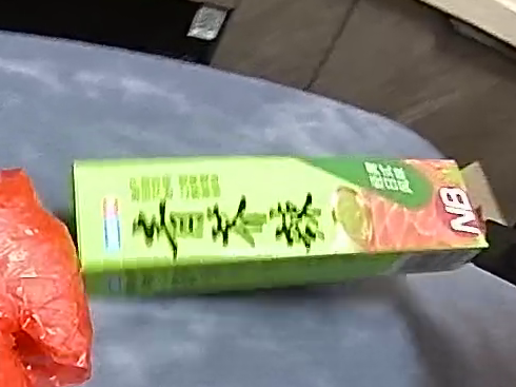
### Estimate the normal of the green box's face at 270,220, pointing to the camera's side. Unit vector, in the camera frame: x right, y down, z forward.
(0.21, -0.44, -0.87)

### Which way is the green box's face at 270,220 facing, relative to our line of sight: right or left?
right

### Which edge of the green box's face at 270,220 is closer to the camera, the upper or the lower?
lower

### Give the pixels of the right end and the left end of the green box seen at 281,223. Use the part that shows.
485,216 and 75,235

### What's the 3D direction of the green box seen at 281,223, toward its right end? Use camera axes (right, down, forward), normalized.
(0.97, -0.05, 0.25)

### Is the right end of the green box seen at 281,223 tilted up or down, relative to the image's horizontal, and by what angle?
3° up

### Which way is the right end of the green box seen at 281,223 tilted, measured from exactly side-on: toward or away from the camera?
away

